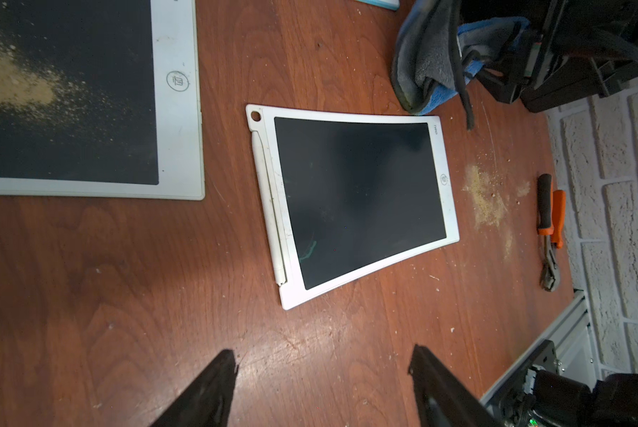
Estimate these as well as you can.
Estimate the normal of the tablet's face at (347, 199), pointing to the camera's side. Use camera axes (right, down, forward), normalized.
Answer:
(0.47, -0.09, -0.88)
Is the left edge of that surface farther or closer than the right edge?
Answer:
Closer
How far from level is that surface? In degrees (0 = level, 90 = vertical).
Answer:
0°
